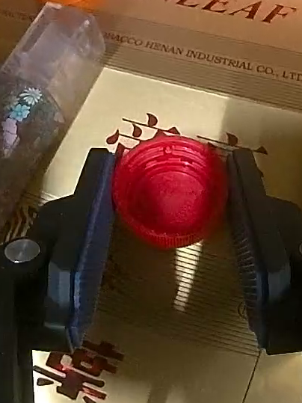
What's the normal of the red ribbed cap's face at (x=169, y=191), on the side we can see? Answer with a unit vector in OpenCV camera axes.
x=-0.15, y=0.05, z=-0.99
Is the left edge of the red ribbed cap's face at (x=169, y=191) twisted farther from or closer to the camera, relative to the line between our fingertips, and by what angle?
farther by 6°
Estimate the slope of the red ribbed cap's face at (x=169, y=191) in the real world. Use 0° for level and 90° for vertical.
24°
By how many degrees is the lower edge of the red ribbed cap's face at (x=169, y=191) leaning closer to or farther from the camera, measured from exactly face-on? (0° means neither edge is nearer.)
farther by 2°
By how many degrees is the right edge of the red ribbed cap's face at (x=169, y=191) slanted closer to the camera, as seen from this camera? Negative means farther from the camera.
7
